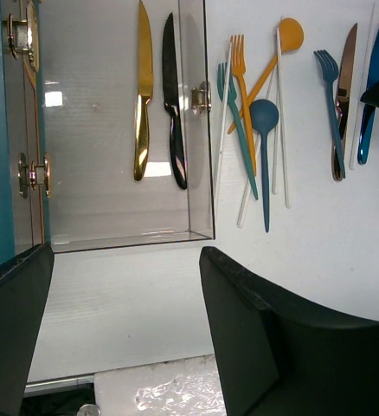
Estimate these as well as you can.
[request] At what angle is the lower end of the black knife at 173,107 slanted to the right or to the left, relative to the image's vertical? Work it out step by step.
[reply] Ends: lower 181,189; upper 164,14
Result: right by 5°
